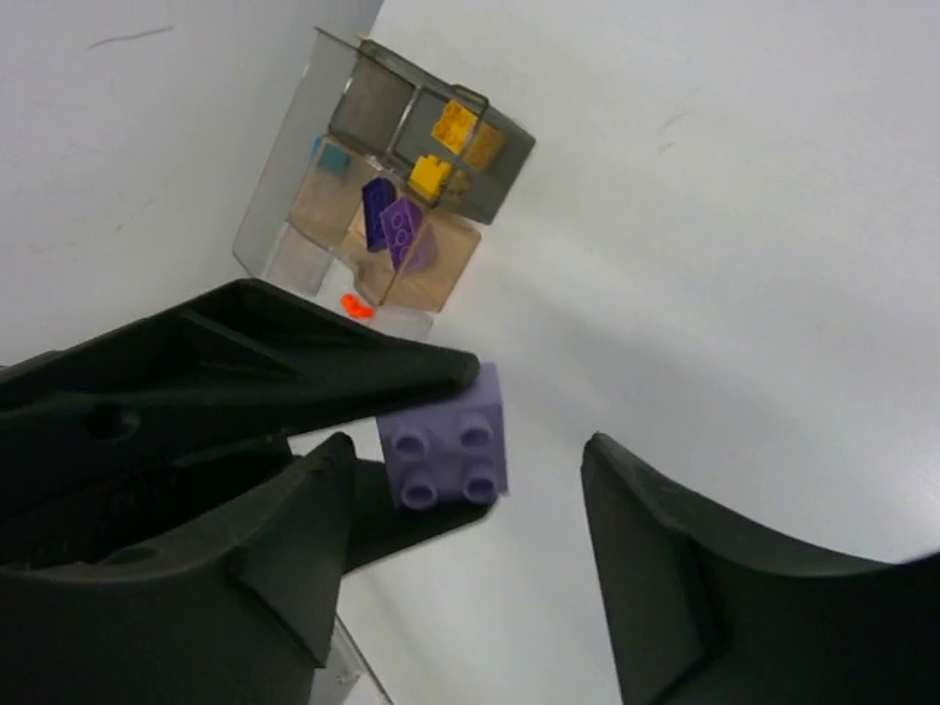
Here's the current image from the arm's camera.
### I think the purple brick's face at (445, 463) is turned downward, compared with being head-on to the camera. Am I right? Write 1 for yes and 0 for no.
1

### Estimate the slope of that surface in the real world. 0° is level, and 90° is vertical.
50°

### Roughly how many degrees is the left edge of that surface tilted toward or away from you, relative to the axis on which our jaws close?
6° toward me

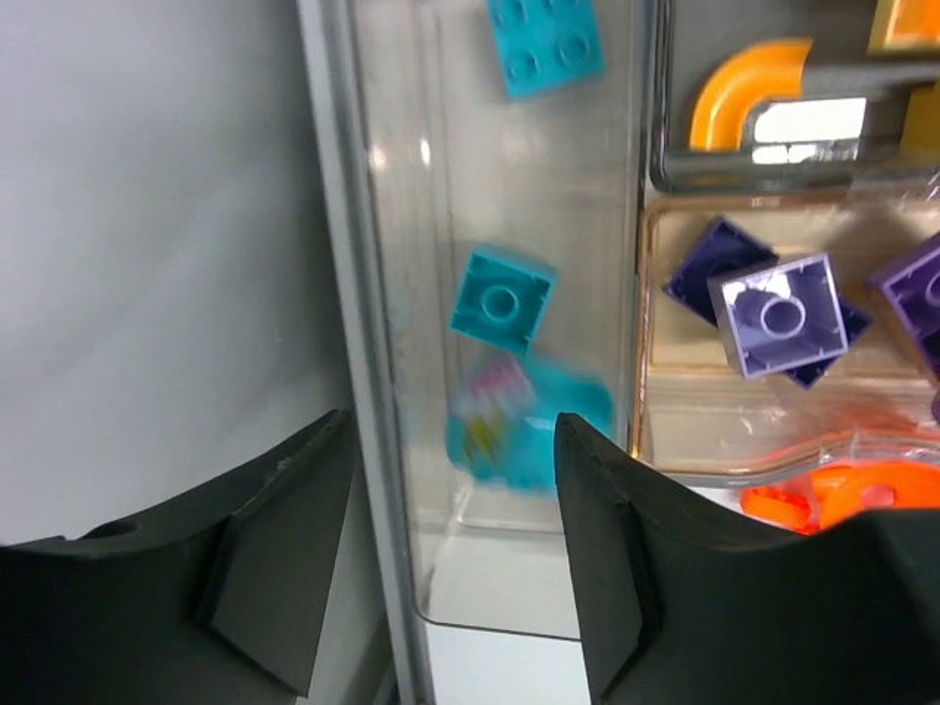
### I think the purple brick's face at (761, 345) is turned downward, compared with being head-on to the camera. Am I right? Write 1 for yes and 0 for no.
1

